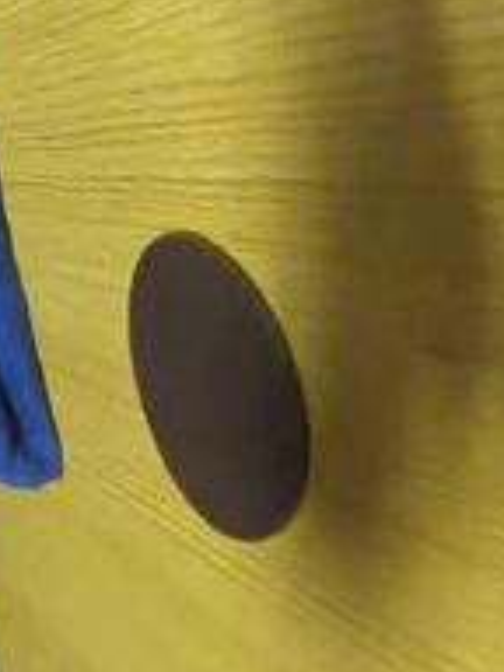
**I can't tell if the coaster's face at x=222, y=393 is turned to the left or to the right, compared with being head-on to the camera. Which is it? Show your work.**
Normal (right, down, forward): x=-0.78, y=0.30, z=-0.55
Result: to the left

